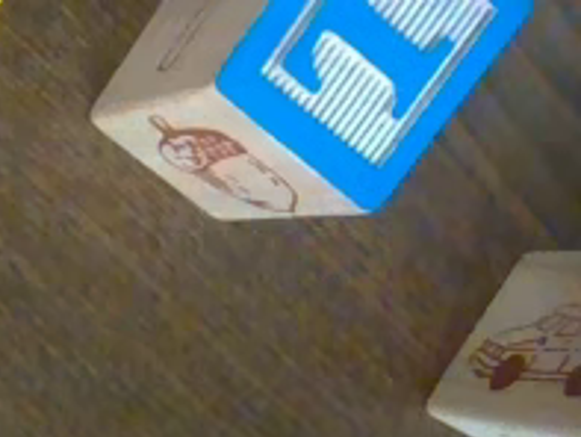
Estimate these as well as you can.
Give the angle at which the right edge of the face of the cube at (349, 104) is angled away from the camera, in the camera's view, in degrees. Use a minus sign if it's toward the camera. 39
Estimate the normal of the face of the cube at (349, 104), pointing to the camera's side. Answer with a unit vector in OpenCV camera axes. x=0.61, y=0.00, z=-0.80
